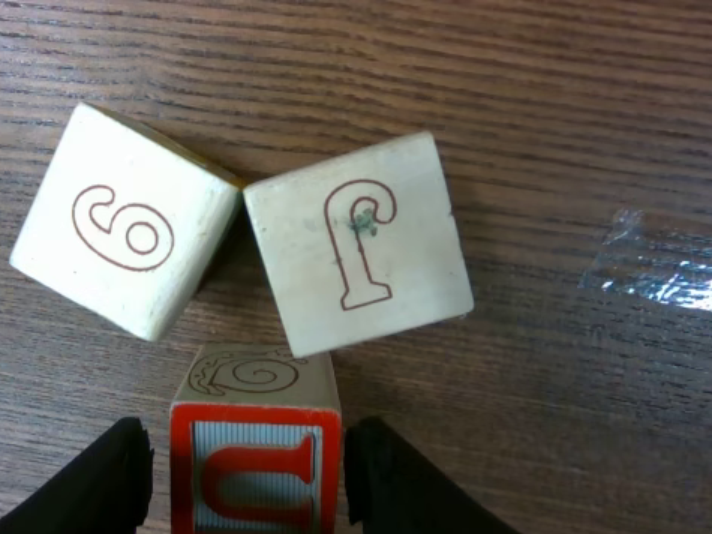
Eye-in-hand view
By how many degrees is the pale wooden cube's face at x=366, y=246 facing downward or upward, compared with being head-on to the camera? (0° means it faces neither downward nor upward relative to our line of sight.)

8° down

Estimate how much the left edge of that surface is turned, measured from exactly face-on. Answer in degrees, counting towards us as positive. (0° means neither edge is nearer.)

7

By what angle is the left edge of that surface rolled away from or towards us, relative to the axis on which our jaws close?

5° away

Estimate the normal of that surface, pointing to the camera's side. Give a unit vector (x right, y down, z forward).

[0.11, 0.18, -0.98]

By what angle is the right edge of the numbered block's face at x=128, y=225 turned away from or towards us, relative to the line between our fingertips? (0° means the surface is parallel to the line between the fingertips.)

5° towards

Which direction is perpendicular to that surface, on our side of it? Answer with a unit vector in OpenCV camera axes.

[0.11, 0.18, -0.98]

